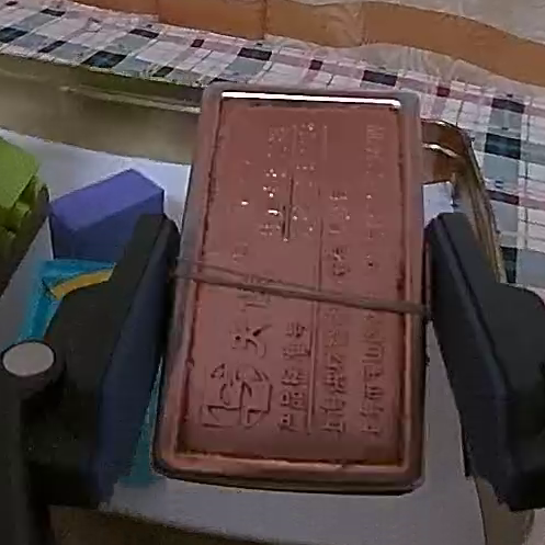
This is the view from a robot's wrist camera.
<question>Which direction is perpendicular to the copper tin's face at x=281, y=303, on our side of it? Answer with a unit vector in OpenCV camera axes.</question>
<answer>[0.01, -0.38, -0.93]</answer>
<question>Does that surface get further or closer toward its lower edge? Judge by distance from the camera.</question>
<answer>Closer</answer>
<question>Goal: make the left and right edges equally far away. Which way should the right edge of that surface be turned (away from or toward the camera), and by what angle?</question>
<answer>Turn it toward the camera by 1°</answer>
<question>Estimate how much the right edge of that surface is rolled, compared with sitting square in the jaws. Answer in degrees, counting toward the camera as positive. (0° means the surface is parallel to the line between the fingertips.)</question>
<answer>-2</answer>
